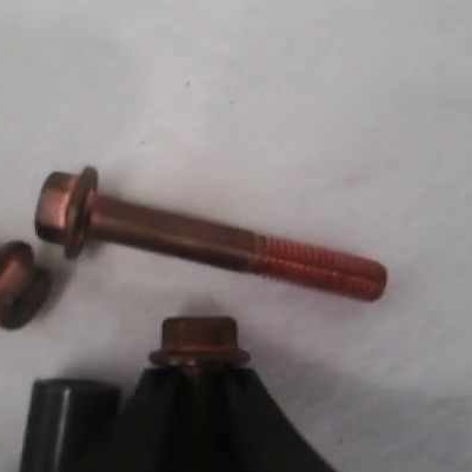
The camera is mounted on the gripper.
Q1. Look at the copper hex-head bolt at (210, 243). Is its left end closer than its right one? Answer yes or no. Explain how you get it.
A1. Ends: left (37, 205); right (386, 282)
Axis, right to left (right, down, forward): [-0.96, -0.22, -0.17]
Result: Yes

